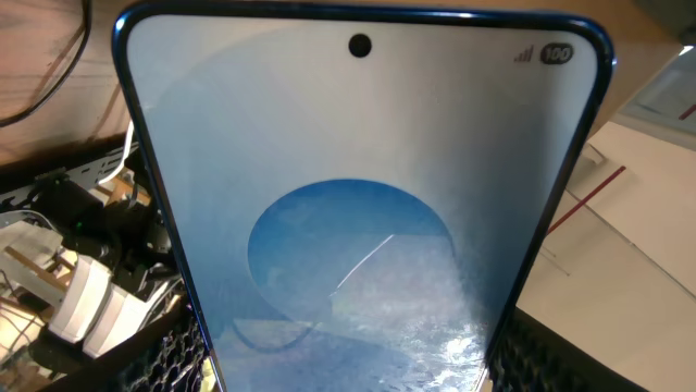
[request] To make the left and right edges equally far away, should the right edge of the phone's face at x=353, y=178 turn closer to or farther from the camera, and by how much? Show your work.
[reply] Normal (right, down, forward): x=-0.04, y=0.45, z=-0.89
Result: turn it farther from the camera by 1°
